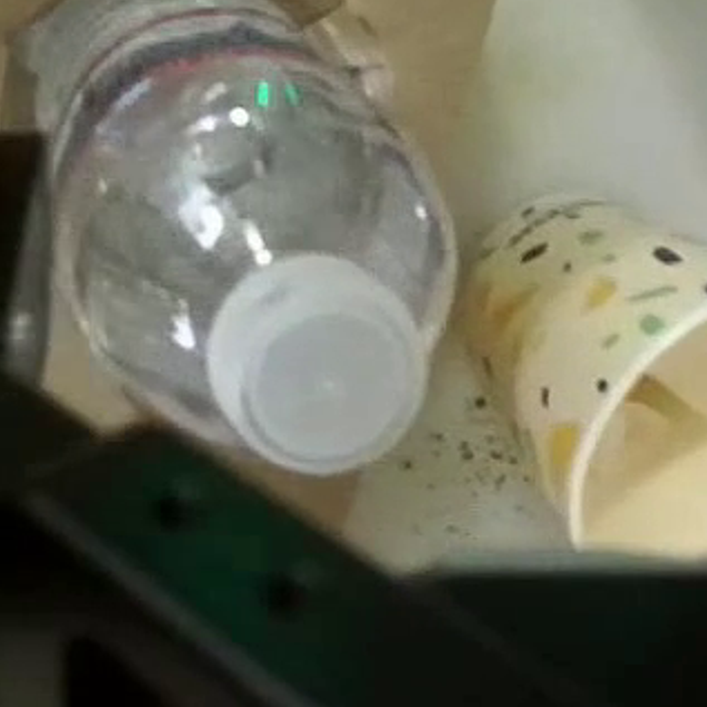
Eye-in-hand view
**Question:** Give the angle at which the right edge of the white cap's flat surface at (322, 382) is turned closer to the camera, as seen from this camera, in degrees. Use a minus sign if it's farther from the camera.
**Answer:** -11

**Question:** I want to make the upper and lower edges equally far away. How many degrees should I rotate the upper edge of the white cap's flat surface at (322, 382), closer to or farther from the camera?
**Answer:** turn it farther from the camera by 19°

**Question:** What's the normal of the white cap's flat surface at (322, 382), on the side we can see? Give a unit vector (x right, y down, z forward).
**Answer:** [0.21, 0.30, -0.93]

